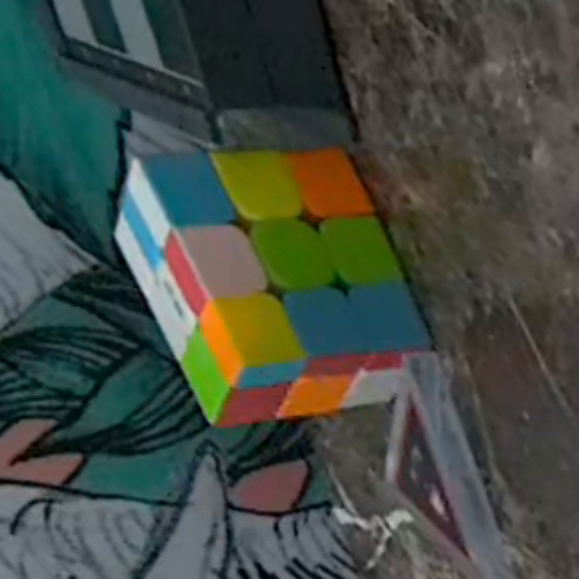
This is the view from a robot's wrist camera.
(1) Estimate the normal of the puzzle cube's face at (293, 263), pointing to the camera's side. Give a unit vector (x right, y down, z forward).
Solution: (0.16, -0.31, -0.94)
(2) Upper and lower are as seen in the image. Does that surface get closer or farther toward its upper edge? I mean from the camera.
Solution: Farther
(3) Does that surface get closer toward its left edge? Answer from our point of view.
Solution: Yep
